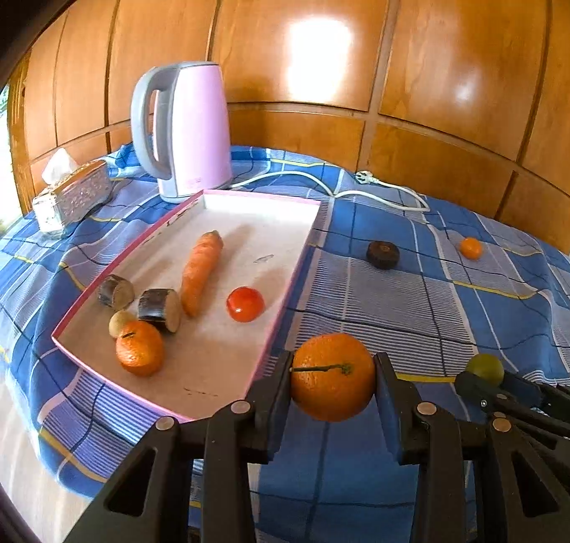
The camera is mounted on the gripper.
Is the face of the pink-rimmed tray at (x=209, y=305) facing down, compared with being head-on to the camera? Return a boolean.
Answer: False
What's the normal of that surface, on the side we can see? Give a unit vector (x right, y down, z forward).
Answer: x=0.02, y=-0.79, z=-0.62
